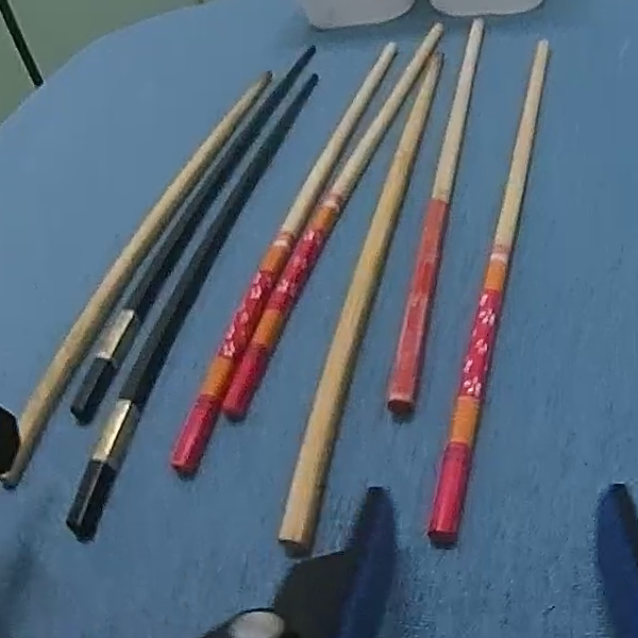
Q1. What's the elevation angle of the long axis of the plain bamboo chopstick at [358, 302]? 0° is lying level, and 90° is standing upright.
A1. 1 degree

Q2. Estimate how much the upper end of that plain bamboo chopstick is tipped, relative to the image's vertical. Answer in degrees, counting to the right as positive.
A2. 17

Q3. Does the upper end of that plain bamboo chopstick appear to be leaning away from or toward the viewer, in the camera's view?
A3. Away

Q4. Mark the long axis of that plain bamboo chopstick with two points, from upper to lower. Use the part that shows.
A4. [440, 56] and [290, 552]

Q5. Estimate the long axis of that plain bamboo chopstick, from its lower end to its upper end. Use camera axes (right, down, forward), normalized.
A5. x=0.25, y=-0.73, z=0.64

